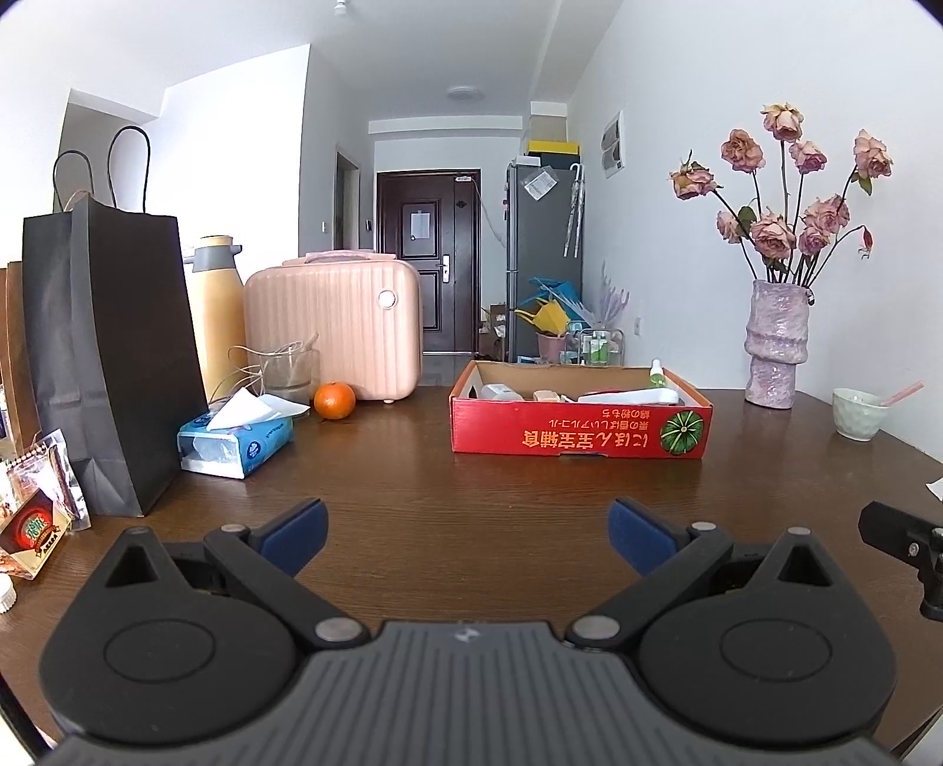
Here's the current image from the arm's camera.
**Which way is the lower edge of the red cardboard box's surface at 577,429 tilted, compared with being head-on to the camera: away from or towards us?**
Away.

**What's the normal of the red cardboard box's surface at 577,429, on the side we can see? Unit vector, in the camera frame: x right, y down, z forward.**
x=-0.12, y=0.31, z=-0.94

